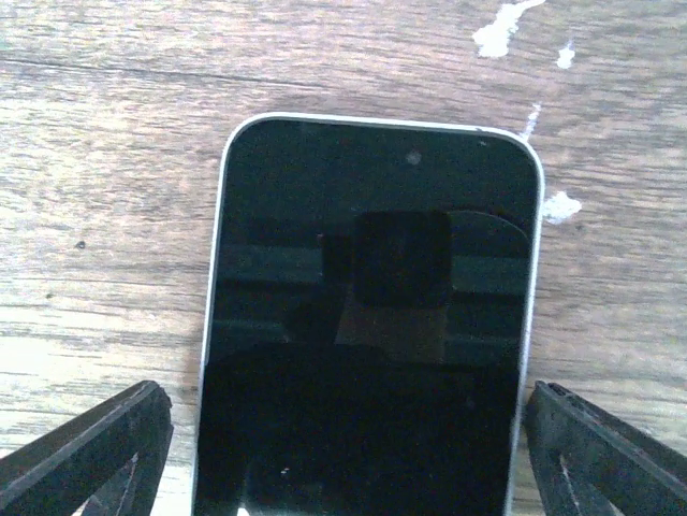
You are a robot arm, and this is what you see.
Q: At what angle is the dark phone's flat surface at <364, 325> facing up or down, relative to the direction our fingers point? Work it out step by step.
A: Normal (right, down, forward): x=-0.07, y=-0.03, z=-1.00
Fingers: x=0.01, y=-0.42, z=0.91
Result: 27 degrees up
